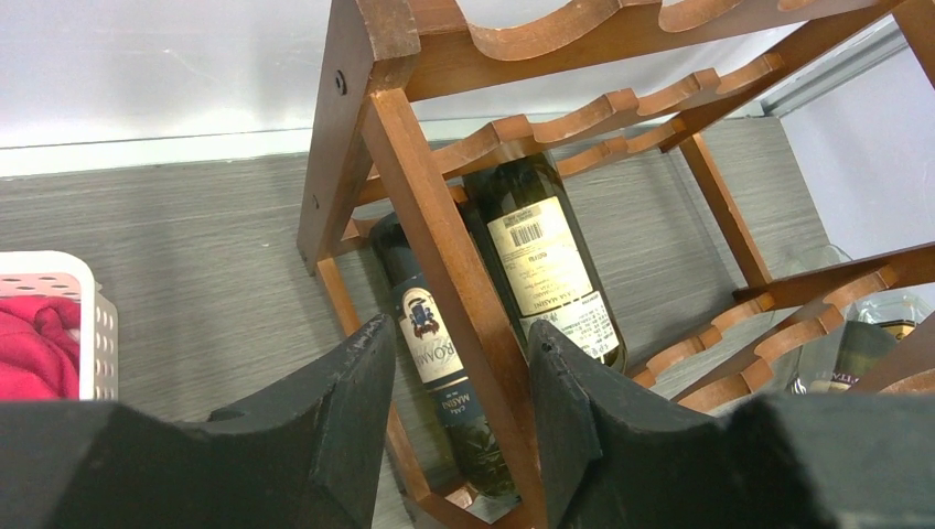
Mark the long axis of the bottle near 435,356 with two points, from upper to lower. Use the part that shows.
378,219 and 496,505
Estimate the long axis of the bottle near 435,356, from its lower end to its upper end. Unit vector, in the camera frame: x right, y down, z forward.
(-0.39, -0.90, 0.16)
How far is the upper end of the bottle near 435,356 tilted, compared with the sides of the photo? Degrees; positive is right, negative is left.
-22
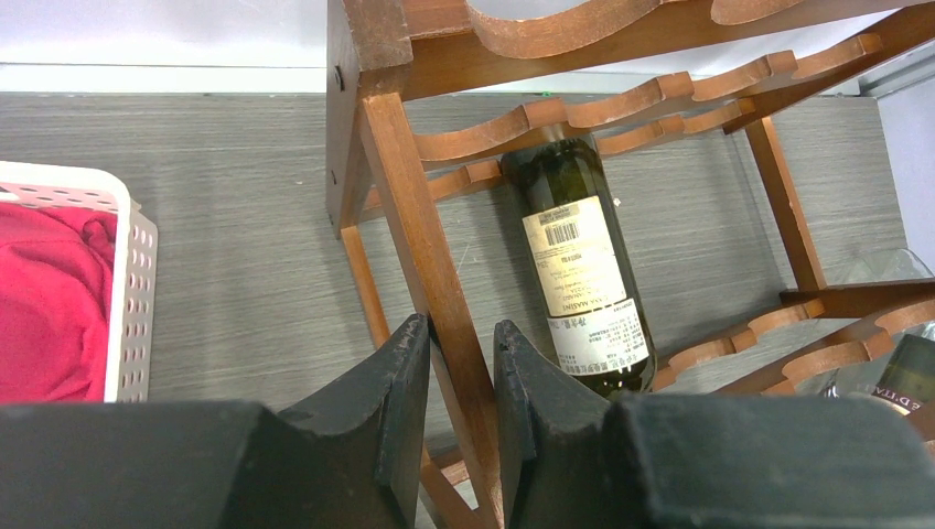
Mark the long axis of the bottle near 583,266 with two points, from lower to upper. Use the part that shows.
616,398 and 550,138
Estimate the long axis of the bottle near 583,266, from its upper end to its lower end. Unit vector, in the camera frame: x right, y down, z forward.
(0.26, 0.97, 0.02)
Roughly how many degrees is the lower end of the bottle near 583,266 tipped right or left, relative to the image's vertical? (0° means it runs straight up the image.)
14° right
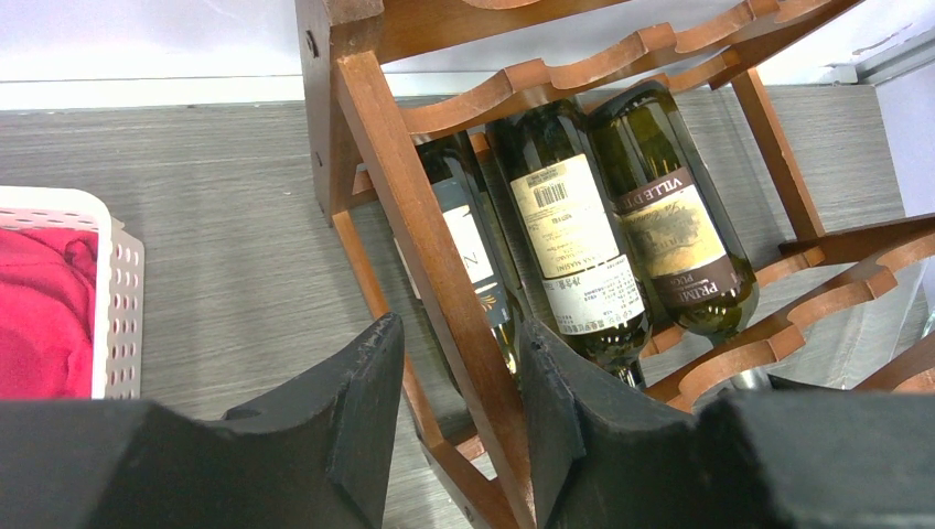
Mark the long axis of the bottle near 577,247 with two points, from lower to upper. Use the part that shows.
630,390 and 524,108
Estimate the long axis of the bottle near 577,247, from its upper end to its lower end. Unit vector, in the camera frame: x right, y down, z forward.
(0.37, 0.92, 0.11)
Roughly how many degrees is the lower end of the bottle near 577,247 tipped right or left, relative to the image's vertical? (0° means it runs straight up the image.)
20° right
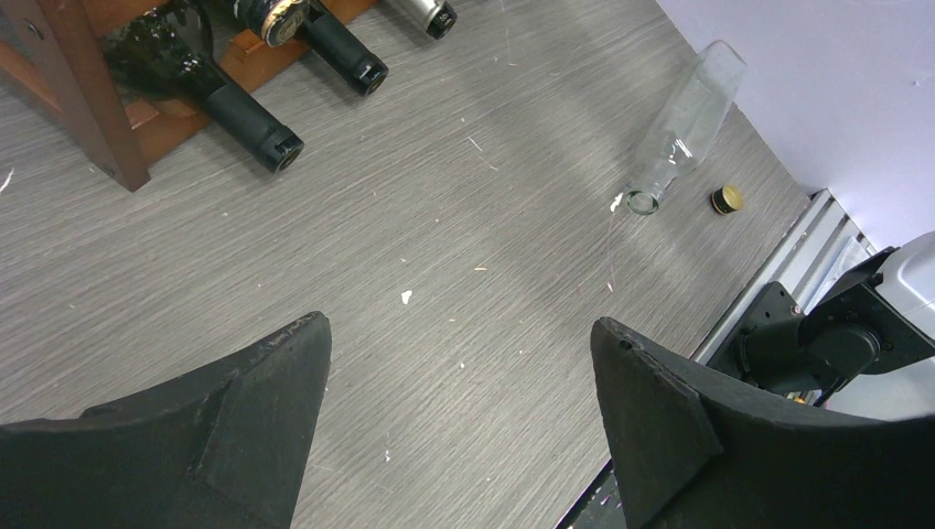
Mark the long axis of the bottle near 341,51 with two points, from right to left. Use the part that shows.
379,84 and 299,16
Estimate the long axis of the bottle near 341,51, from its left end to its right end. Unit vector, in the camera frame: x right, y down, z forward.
(0.77, 0.63, 0.11)
